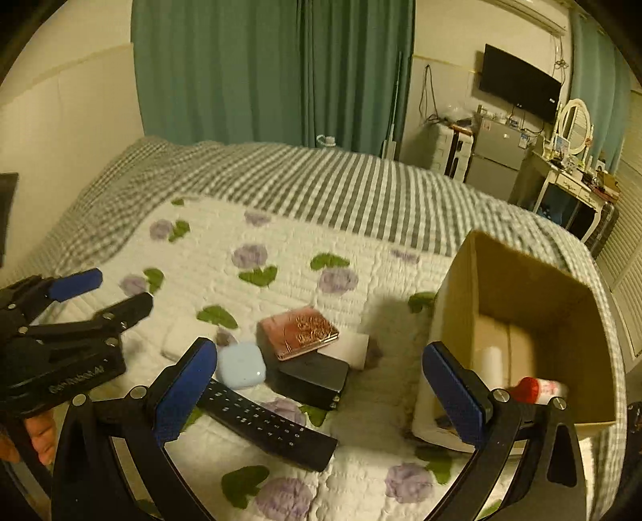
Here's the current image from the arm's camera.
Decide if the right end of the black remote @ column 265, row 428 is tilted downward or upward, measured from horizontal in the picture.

Downward.

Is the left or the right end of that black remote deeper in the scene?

The left end.

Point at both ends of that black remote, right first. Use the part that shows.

column 330, row 458 and column 204, row 390

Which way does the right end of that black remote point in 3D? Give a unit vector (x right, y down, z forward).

x=0.91, y=0.27, z=-0.32

